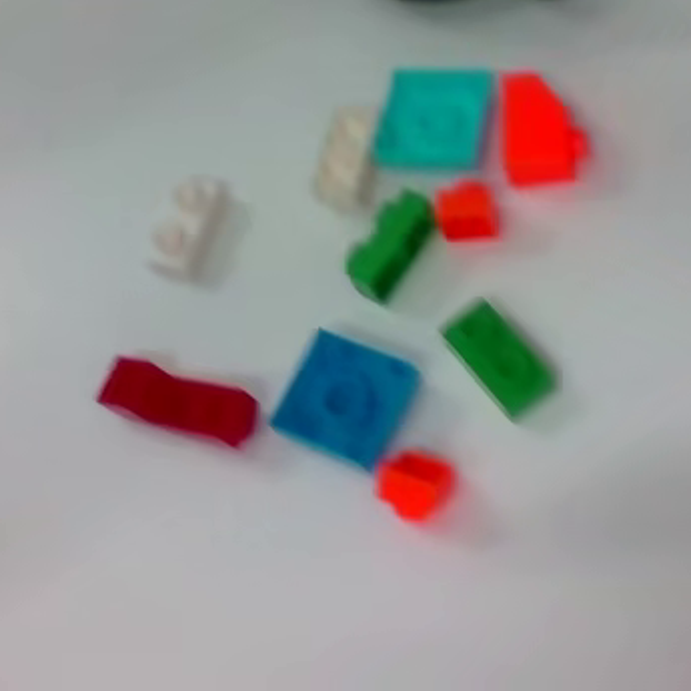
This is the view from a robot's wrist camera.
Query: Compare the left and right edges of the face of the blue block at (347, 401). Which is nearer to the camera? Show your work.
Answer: Normal (right, down, forward): x=-0.28, y=-0.39, z=-0.87
Result: The right edge
